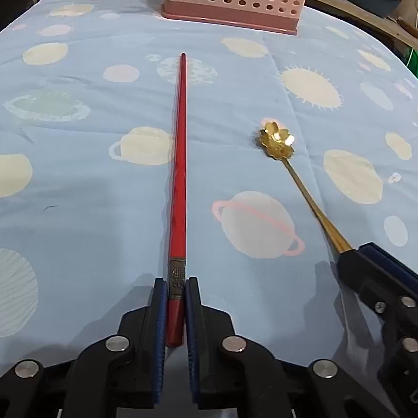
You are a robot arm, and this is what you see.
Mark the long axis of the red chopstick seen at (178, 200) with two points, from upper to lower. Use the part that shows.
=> (183, 53) and (174, 346)
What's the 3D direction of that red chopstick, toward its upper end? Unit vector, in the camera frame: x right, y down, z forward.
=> [-0.03, -0.83, 0.56]
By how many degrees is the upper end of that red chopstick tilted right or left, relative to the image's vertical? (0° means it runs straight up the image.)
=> 2° right
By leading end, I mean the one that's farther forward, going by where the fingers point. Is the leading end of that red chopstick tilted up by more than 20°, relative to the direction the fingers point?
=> yes
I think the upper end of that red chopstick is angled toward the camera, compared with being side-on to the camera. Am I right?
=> no
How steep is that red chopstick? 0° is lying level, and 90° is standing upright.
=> 0°
